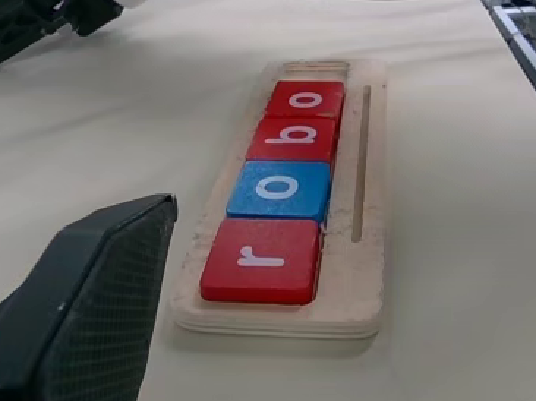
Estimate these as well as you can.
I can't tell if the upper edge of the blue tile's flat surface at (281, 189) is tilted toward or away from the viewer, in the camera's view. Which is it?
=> Away
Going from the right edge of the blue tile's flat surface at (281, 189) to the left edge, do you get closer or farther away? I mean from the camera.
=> Farther away
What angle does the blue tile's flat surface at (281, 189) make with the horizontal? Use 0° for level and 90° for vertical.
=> 2°
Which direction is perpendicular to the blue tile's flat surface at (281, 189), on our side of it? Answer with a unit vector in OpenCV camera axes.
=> (-0.12, -0.81, -0.58)
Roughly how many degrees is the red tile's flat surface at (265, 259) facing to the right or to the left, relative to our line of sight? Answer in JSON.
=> {"direction": "left", "degrees": 11}
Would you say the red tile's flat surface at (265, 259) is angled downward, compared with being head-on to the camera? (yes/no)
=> No
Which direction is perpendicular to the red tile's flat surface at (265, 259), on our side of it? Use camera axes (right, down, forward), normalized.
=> (-0.12, -0.78, -0.62)
